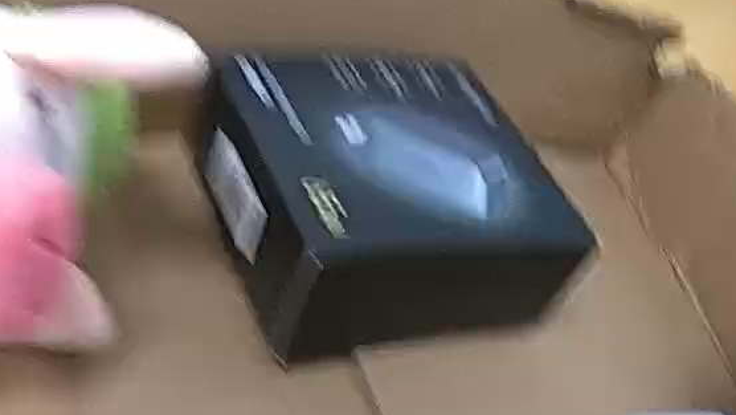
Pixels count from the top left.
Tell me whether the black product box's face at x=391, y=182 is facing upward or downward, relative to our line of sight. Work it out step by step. Normal (right, down, forward): (0.32, -0.70, -0.63)
Result: Upward
